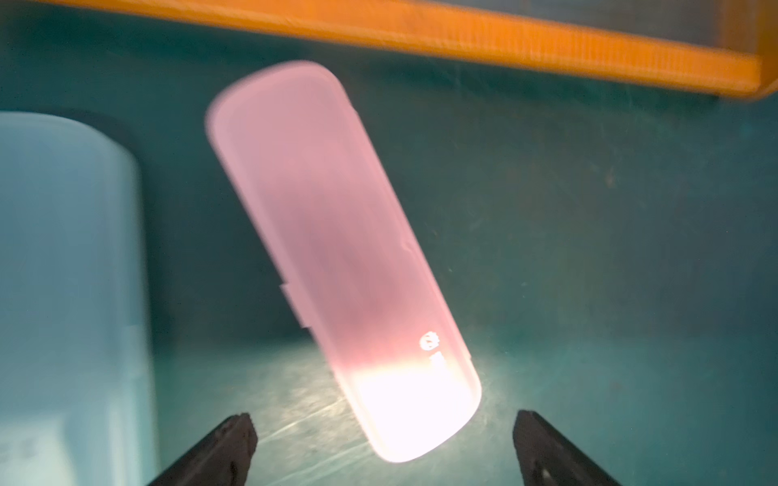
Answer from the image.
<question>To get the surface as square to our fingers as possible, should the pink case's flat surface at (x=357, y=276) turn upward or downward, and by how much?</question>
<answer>turn it downward by 24 degrees</answer>
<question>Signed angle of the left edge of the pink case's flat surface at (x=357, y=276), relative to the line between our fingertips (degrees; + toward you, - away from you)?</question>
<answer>12</answer>
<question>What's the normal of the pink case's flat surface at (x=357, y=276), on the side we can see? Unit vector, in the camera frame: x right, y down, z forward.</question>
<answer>(0.23, -0.02, -0.97)</answer>
